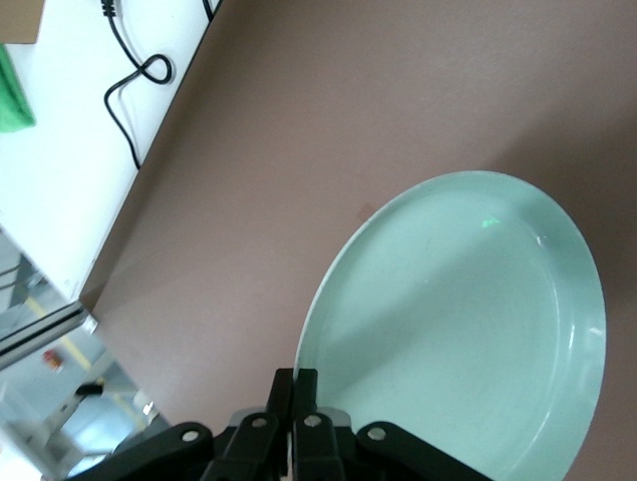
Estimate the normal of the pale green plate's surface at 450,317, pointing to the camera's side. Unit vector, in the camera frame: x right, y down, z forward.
x=0.39, y=0.17, z=-0.91
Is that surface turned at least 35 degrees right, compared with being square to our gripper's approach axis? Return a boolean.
false
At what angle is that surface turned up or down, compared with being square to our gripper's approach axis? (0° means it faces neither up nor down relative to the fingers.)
down by 6 degrees
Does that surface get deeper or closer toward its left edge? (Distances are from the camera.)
closer
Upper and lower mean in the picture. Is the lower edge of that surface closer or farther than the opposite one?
farther
